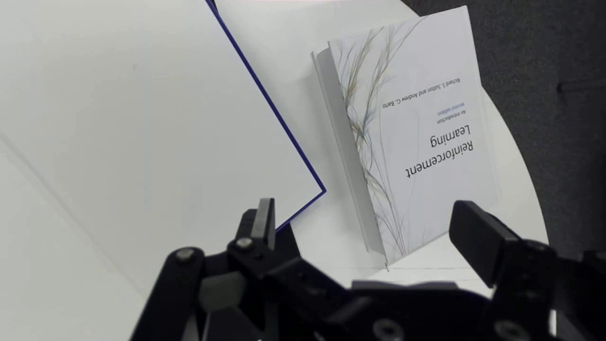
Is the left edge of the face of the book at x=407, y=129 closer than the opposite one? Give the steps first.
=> Normal (right, down, forward): [0.40, 0.09, -0.91]
Result: Yep
